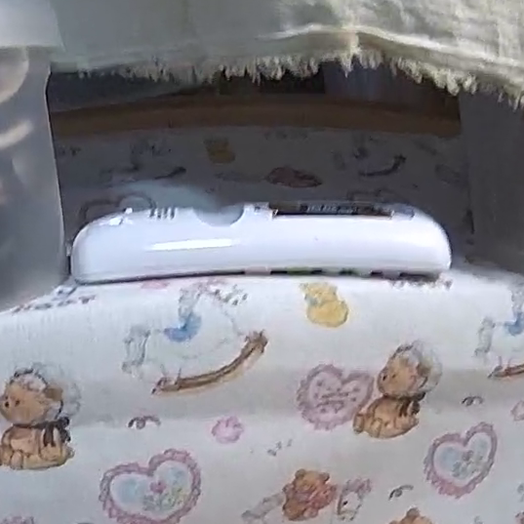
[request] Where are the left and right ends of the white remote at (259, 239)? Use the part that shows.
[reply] (67, 251) and (450, 247)
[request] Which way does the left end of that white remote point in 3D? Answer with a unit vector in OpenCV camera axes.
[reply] (-0.99, 0.05, -0.11)
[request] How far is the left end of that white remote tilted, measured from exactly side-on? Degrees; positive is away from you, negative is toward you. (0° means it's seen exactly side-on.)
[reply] -7
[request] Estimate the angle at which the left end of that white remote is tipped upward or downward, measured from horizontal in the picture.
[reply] Downward by 1 degree.
